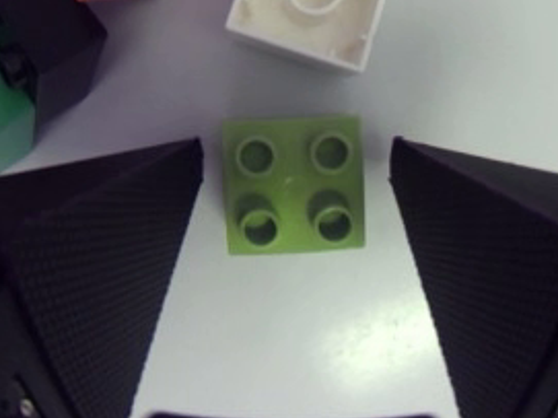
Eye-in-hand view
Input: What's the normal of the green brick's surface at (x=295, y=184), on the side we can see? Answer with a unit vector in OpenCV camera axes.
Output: x=0.01, y=0.22, z=-0.98
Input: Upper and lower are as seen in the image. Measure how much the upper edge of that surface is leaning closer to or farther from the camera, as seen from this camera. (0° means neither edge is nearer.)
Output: closer by 9°
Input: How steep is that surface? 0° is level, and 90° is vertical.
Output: 1°
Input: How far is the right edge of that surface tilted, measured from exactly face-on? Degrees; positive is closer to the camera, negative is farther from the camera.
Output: -3
